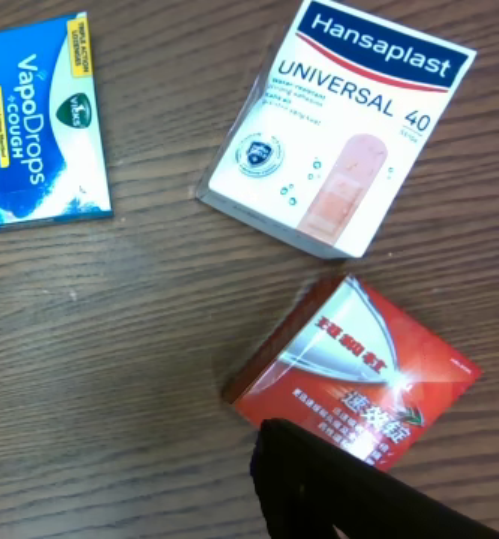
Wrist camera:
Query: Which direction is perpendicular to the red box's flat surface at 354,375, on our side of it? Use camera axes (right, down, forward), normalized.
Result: [0.22, -0.06, -0.97]
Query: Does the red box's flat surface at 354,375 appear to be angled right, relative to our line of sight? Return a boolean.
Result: True
